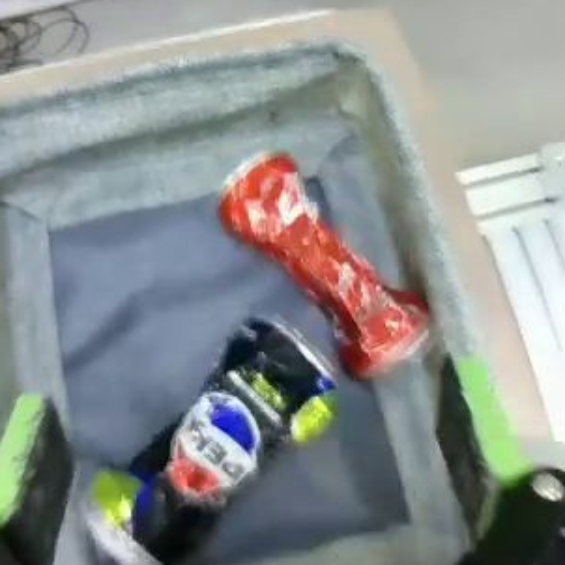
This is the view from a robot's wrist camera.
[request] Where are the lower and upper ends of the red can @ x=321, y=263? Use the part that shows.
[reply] x=406, y=356 and x=236, y=170
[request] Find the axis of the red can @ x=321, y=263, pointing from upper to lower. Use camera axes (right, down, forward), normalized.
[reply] (0.65, 0.73, -0.20)
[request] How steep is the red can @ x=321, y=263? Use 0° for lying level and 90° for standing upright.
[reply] 1 deg
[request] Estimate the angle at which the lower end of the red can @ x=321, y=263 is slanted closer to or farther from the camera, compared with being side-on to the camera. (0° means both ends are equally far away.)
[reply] closer to the camera by 11 deg
